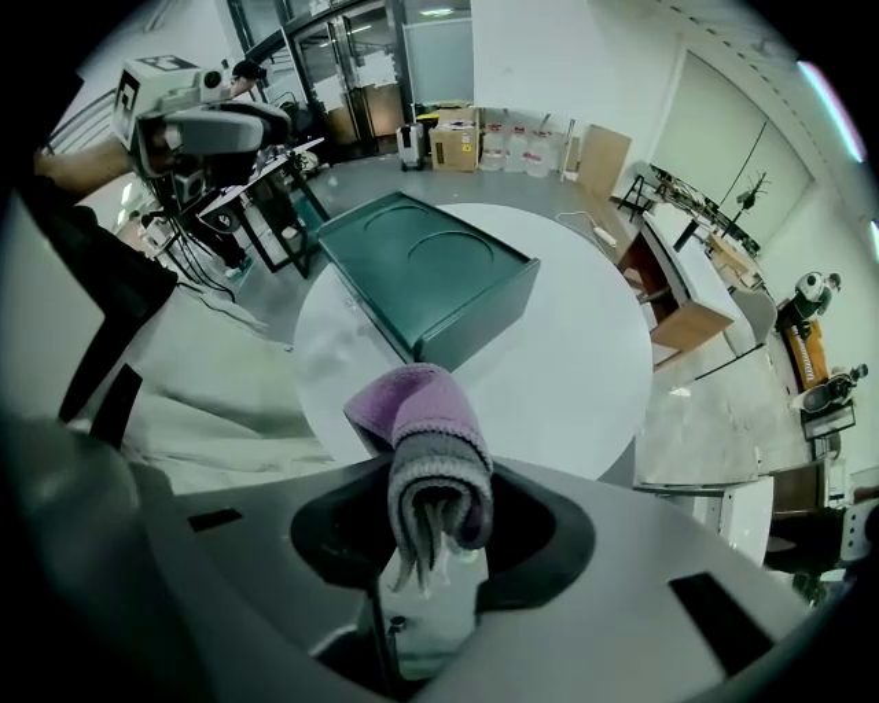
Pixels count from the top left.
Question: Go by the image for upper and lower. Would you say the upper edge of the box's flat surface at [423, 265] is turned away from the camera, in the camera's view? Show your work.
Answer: Normal (right, down, forward): [-0.09, -0.43, -0.90]
Result: Yes

